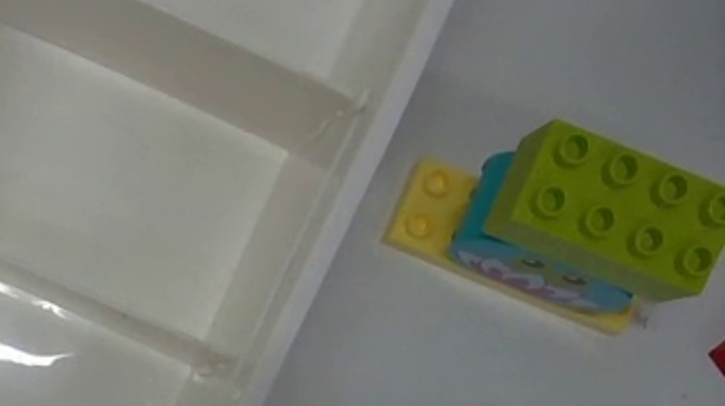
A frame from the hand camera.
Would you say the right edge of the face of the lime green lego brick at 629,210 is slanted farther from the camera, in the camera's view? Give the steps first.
Normal (right, down, forward): [0.31, -0.21, -0.93]
Result: yes
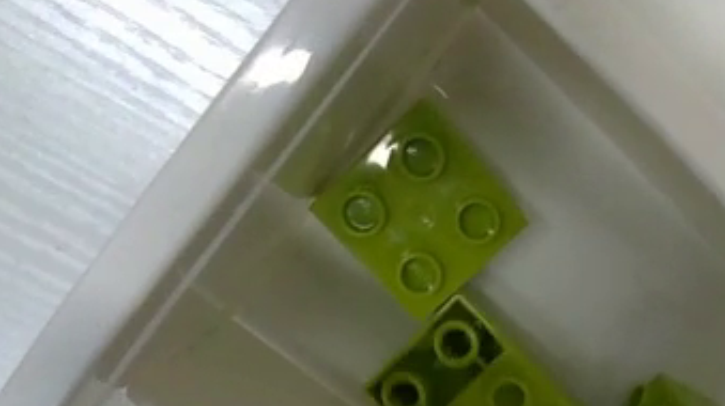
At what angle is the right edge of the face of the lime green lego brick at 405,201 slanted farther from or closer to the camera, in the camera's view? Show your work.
Normal (right, down, forward): [-0.08, 0.08, -0.99]
Result: 2° closer to the camera
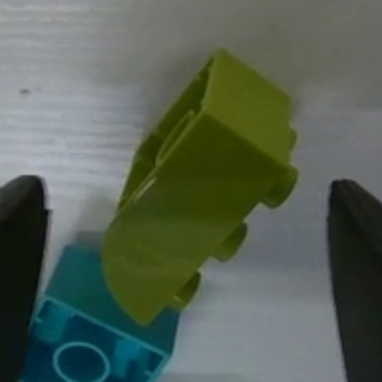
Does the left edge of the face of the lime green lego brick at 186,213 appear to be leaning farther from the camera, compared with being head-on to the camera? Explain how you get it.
Normal (right, down, forward): [-0.16, 0.53, -0.83]
Result: yes
